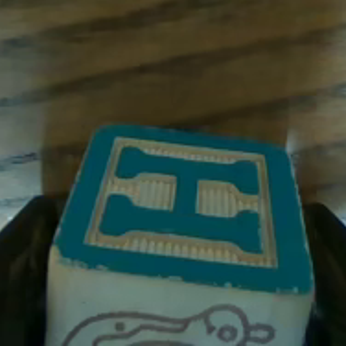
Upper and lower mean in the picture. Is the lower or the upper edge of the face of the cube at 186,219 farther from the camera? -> Upper.
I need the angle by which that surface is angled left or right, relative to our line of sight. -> 8° right.
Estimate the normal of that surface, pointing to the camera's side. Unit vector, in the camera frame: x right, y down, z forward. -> [0.09, -0.76, -0.64]
